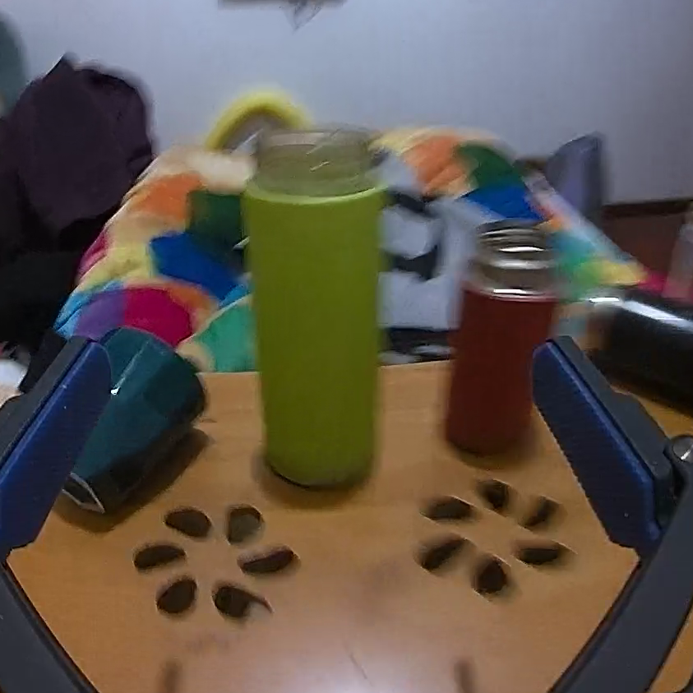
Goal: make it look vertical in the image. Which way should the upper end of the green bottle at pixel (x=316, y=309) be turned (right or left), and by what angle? 0 degrees
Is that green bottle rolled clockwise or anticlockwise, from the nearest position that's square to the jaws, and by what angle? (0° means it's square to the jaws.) 0 degrees
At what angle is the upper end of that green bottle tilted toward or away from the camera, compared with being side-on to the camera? 32 degrees toward
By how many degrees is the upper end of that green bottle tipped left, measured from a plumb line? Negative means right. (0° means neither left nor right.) -2
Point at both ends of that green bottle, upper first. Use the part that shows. (x=318, y=130) and (x=315, y=486)
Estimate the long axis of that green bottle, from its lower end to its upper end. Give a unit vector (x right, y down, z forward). [0.03, -0.85, -0.53]
